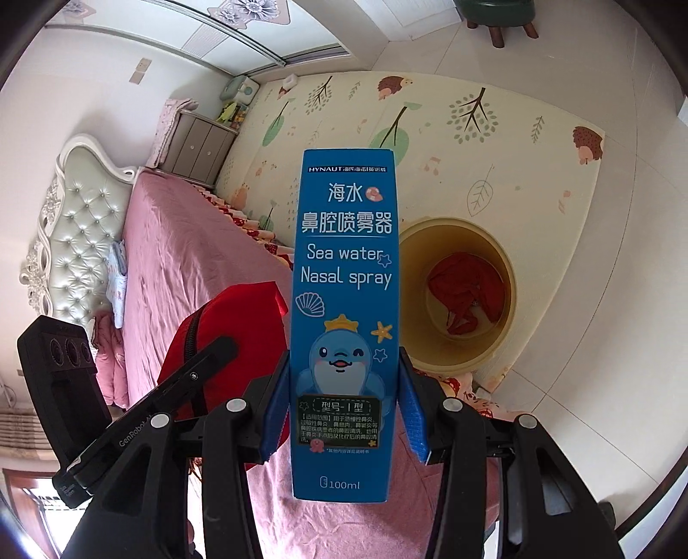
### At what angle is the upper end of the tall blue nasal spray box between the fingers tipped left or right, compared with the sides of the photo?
2 degrees right

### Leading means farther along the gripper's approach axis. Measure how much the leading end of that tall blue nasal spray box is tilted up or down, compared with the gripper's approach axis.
67 degrees up

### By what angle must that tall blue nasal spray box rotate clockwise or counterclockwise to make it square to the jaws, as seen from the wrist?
Turn it 2 degrees counterclockwise

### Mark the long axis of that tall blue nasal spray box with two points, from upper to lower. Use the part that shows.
(352, 147) and (338, 502)

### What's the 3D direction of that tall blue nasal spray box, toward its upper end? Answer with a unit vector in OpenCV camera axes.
(0.04, -0.98, 0.18)

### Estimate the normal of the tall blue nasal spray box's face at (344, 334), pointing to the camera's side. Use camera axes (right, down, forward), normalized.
(-0.04, -0.18, -0.98)

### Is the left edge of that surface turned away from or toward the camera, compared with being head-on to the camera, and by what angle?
2 degrees away from the camera

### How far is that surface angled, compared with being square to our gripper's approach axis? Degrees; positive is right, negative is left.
-3

